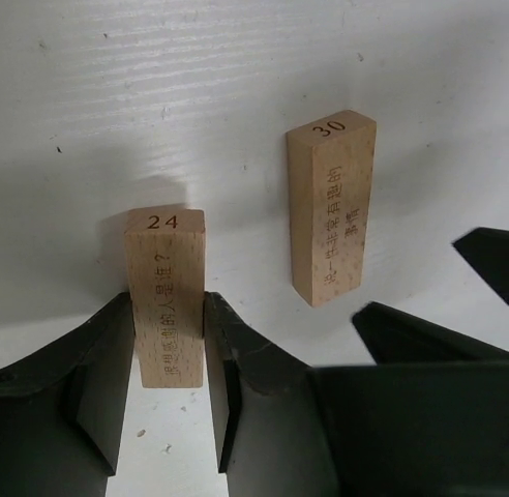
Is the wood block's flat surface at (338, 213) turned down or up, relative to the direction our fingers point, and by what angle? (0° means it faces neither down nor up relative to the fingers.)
Up by 15 deg.
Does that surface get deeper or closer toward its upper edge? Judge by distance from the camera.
Closer.
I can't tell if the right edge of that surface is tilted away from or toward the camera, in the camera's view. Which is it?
Away from the camera.
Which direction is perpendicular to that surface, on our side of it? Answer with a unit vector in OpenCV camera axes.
(0.47, 0.54, -0.69)
